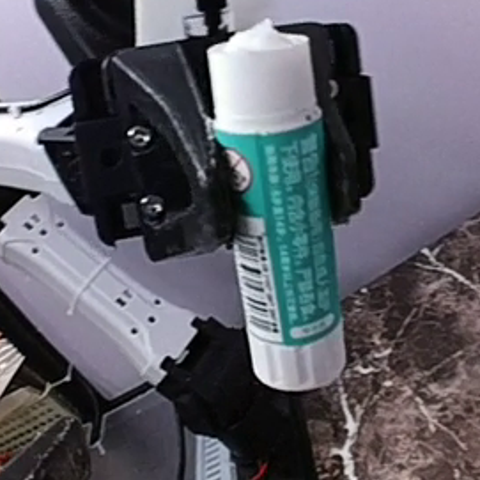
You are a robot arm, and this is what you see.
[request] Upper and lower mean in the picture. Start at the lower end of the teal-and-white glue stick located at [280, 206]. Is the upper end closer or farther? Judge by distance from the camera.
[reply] Closer
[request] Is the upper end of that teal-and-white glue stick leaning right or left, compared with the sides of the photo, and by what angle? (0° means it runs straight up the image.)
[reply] 6 degrees left
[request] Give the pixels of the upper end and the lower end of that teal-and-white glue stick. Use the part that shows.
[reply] [260, 22] and [302, 390]
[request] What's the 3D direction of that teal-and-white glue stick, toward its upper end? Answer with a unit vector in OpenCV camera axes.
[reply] [-0.13, -0.90, -0.41]
